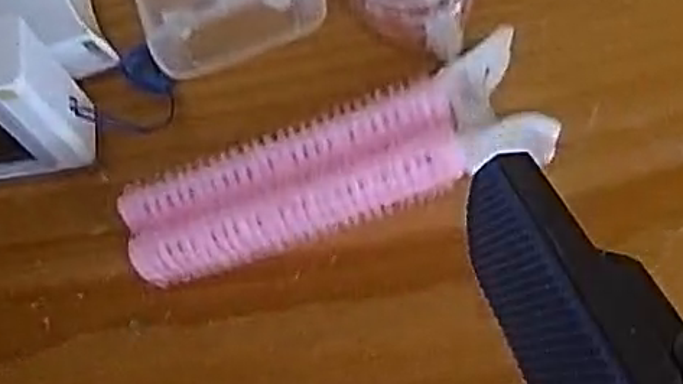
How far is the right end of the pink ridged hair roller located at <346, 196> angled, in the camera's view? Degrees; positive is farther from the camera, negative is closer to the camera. -3
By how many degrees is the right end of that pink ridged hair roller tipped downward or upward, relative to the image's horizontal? Up by 20 degrees.
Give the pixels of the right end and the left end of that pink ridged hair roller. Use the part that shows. <555, 113> and <132, 266>
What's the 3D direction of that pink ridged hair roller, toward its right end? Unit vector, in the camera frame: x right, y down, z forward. [0.94, -0.34, -0.05]
